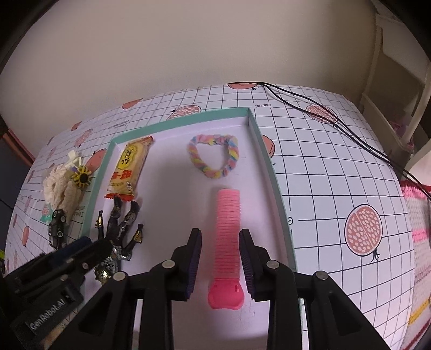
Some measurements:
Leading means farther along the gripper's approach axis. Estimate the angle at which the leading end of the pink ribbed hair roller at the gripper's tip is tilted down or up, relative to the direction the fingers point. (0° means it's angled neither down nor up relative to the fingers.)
up by 41°

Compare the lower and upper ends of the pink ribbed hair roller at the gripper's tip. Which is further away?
upper

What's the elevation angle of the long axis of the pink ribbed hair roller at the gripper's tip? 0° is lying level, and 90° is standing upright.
5°

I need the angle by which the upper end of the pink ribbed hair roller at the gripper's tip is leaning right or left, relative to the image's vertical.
right by 2°

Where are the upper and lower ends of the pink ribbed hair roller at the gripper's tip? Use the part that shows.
x=228, y=188 and x=224, y=309

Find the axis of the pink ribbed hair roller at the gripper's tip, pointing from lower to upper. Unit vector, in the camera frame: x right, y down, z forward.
[0.06, -0.77, 0.63]

